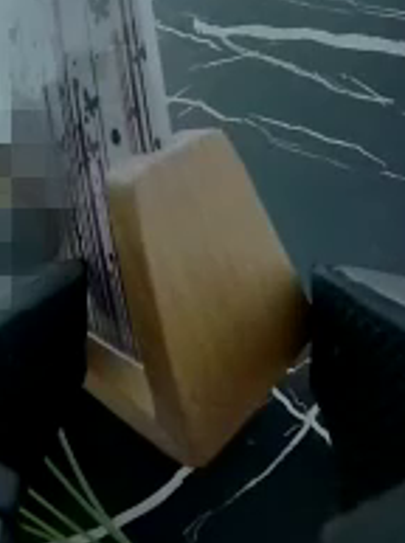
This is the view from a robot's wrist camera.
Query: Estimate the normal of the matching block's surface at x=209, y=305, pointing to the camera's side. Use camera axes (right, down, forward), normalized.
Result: [0.51, 0.24, -0.83]
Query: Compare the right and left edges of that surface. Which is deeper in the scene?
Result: The right edge.
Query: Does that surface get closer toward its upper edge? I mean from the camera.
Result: Yes.
